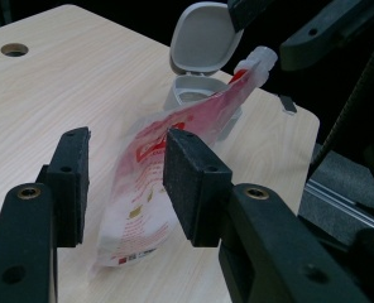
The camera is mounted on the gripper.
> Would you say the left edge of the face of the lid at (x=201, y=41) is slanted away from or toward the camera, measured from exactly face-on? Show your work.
Normal (right, down, forward): (0.30, 0.74, -0.61)
Result: Toward.
